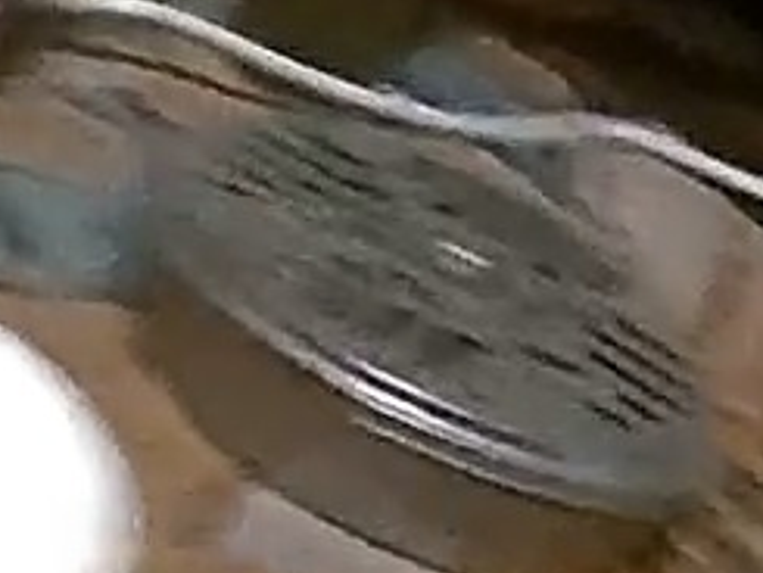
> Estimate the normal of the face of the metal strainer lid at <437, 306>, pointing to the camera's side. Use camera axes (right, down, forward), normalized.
x=0.39, y=-0.80, z=-0.45
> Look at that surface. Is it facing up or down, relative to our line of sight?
up
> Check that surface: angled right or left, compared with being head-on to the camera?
right
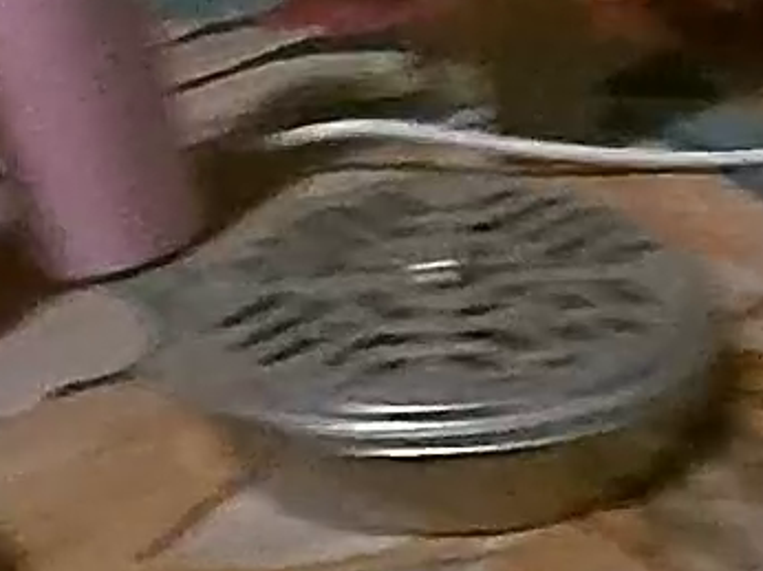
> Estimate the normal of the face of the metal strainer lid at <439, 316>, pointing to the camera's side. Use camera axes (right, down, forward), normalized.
x=-0.11, y=-0.85, z=-0.51
